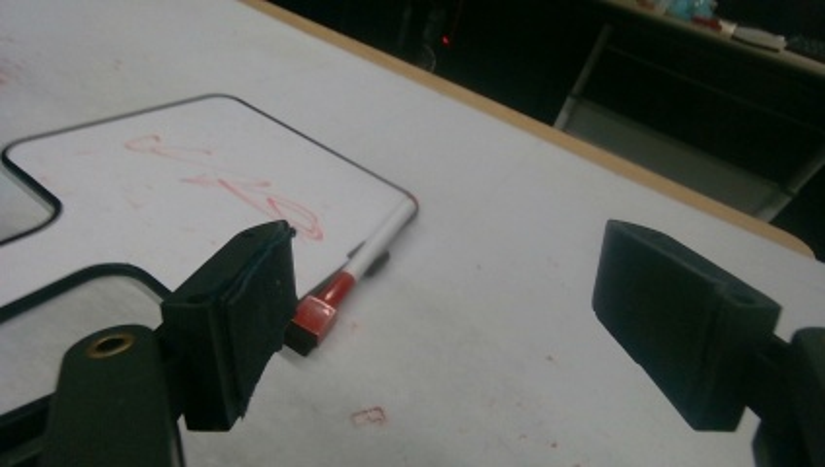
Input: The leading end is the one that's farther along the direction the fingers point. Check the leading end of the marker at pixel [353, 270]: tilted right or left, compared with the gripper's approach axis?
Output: right
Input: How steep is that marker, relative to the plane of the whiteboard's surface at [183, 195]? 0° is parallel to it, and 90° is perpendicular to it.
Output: 4°
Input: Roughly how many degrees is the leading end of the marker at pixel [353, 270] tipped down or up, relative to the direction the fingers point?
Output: 13° up
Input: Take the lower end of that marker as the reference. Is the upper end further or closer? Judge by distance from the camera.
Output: further
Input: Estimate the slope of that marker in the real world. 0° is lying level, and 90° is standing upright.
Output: 3°
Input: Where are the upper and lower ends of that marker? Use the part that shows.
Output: [414, 199] and [289, 346]
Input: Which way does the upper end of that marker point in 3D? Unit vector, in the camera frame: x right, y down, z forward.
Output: x=0.35, y=-0.48, z=0.81
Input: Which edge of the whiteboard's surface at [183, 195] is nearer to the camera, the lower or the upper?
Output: lower
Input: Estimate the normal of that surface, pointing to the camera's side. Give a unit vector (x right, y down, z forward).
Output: x=0.22, y=-0.75, z=-0.62
